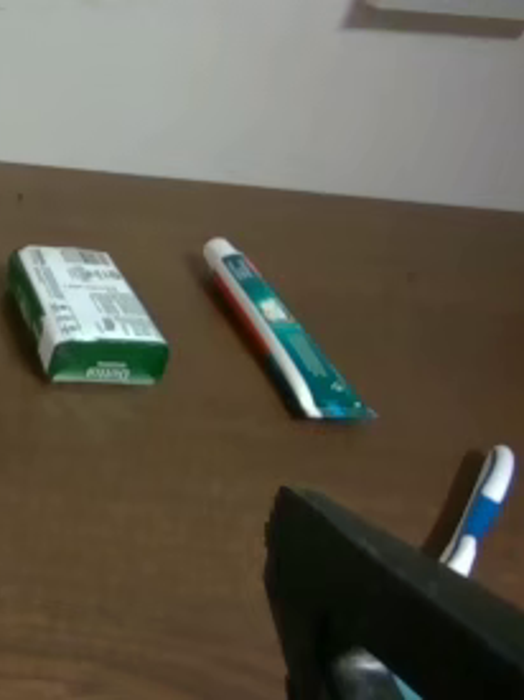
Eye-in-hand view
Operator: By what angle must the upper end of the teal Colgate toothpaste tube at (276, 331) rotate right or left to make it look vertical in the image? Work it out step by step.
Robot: Ends: upper (212, 239); lower (344, 431)
Result: turn it 35° right
